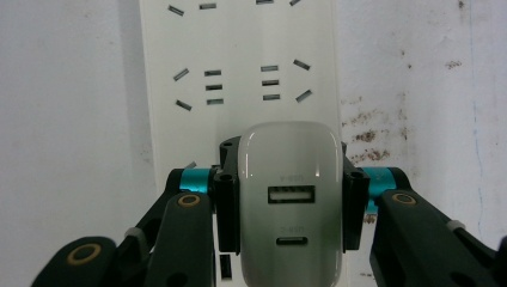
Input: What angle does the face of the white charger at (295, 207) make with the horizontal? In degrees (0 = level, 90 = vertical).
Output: 1 degree.
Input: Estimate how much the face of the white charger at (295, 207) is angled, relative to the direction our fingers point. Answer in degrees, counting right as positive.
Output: -2
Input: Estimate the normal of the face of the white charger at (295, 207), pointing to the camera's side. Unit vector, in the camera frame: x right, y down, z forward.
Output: [-0.02, 0.07, -1.00]
